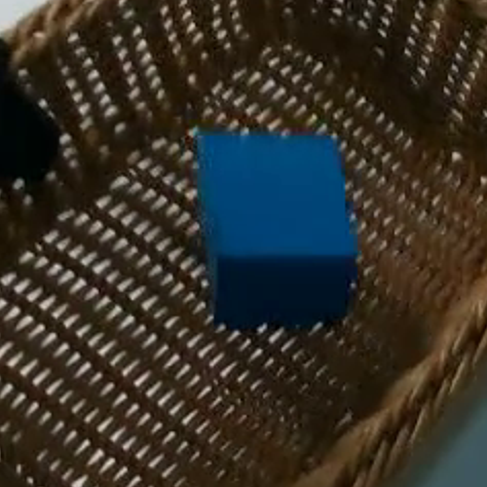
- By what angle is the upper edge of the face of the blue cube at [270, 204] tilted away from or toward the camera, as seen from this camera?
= Away from the camera by 40°.
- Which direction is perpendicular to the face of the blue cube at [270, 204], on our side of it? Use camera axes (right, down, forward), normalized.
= (0.03, -0.61, -0.79)
